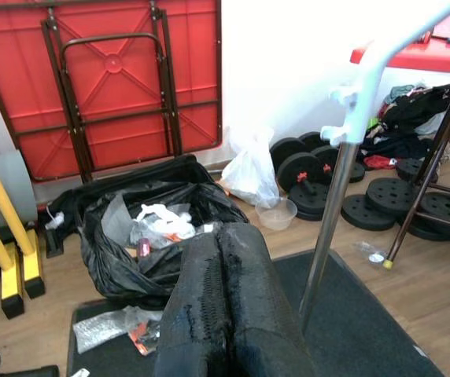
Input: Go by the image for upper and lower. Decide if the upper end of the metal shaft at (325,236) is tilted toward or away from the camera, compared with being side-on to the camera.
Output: Toward the camera.
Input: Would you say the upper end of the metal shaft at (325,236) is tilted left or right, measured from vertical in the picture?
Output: Right.
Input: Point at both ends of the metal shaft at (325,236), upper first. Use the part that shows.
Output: (348,143) and (300,330)
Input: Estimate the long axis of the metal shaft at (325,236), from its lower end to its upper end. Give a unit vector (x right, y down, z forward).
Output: x=0.04, y=-0.86, z=-0.51
